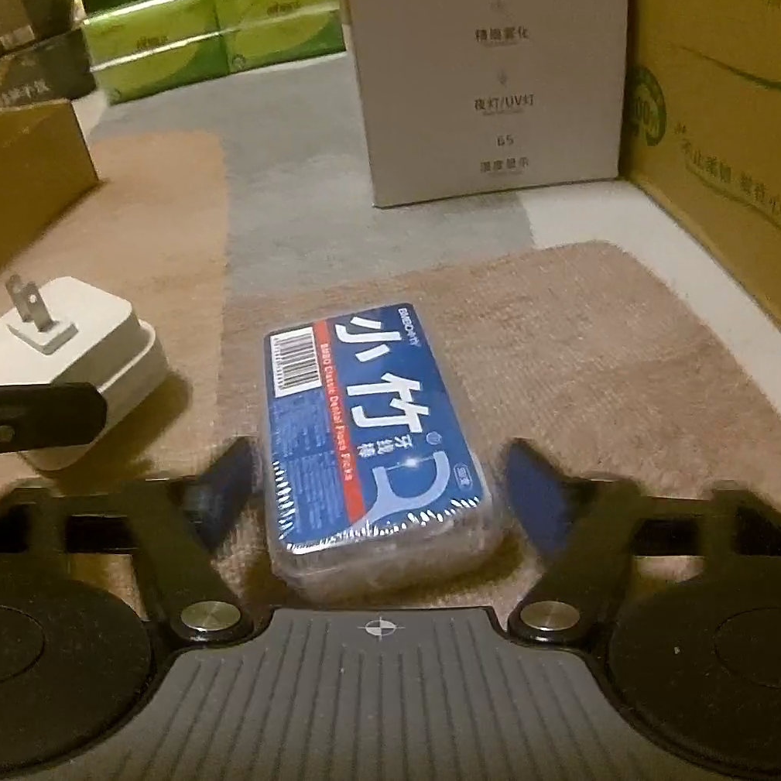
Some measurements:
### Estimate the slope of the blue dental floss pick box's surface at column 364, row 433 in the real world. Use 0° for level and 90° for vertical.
1°

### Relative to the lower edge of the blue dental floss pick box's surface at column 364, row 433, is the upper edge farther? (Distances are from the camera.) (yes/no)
yes

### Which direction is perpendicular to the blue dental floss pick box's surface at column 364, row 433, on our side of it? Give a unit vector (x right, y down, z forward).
(-0.09, -0.67, -0.73)

